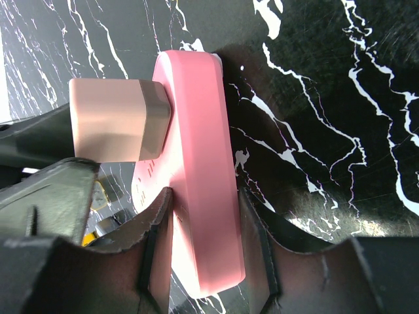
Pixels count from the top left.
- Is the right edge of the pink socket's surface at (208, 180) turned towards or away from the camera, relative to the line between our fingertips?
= away from the camera
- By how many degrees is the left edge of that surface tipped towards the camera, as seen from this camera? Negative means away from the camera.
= 14
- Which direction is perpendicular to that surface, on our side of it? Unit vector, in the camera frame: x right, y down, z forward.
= (0.24, -0.02, -0.97)
